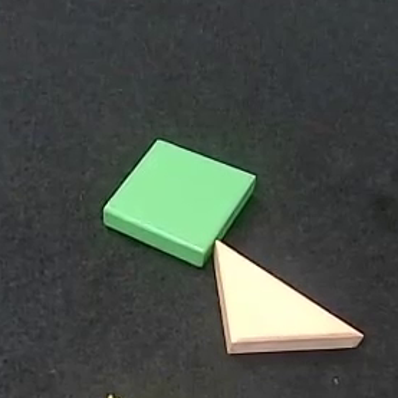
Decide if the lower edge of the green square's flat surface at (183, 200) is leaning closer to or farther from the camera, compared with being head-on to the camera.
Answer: Closer to the camera.
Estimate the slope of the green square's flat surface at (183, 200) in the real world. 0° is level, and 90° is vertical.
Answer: 1°.
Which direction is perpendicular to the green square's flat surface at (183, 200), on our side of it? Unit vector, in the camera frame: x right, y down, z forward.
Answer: x=0.08, y=-0.65, z=-0.76
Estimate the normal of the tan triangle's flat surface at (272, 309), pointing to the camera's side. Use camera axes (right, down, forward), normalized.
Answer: x=0.10, y=-0.62, z=-0.78
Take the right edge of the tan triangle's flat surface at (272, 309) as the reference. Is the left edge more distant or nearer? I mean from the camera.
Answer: Nearer.
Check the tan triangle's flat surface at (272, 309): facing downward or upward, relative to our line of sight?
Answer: Upward.
